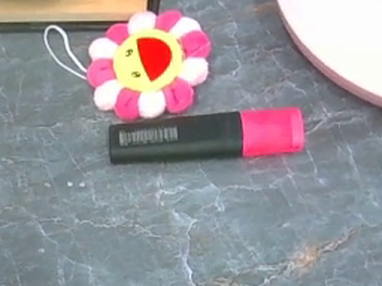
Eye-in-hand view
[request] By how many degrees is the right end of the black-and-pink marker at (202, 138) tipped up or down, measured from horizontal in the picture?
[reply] up by 4 degrees
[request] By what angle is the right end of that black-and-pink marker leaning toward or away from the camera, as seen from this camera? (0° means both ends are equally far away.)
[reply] away by 8 degrees
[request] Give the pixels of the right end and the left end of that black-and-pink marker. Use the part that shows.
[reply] (305, 130) and (109, 145)
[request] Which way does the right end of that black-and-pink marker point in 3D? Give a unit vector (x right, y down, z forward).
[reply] [0.99, -0.04, 0.12]
